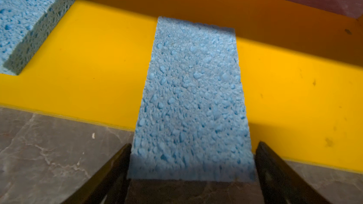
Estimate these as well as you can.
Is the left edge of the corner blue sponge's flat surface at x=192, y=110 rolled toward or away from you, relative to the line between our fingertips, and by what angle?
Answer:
9° toward
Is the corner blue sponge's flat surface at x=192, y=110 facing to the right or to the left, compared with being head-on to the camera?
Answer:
right
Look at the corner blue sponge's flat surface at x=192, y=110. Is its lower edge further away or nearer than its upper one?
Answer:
nearer
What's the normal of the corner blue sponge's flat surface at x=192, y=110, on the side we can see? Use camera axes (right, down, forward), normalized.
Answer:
x=0.10, y=-0.33, z=-0.94
